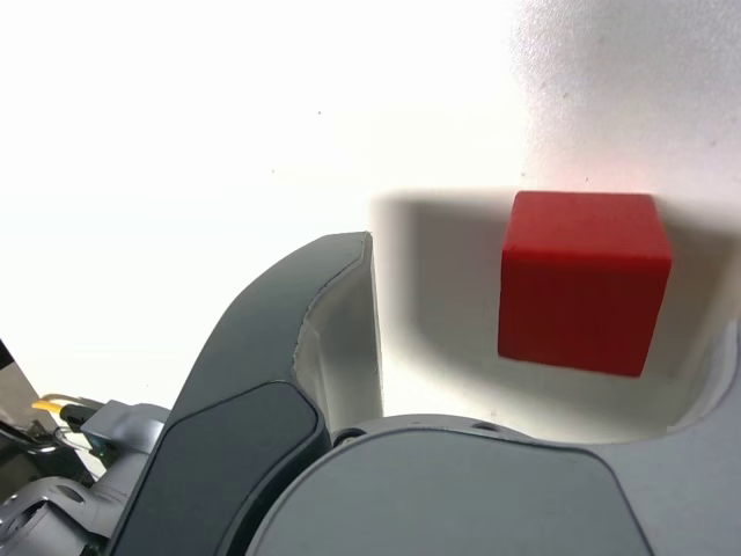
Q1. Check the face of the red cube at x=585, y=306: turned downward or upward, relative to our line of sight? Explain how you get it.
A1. Normal (right, down, forward): (-0.35, 0.52, -0.78)
Result: down

